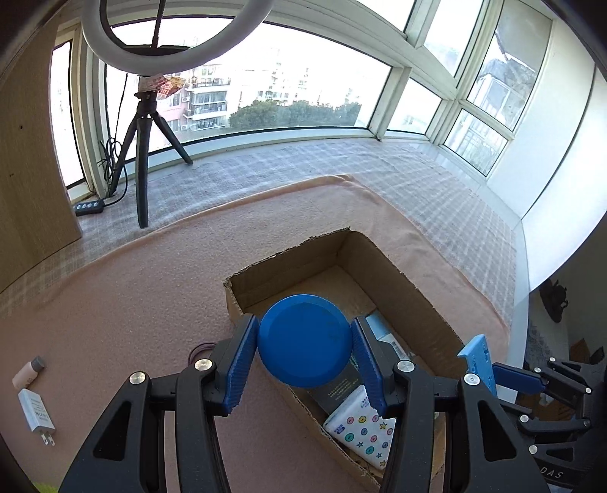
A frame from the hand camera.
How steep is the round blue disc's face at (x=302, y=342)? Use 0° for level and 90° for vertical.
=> 17 degrees
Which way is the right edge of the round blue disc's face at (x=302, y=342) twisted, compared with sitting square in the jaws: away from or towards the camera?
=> away
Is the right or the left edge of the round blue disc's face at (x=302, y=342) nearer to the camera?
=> left
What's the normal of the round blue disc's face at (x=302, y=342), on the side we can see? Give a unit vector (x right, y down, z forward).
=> x=0.15, y=-0.44, z=-0.88
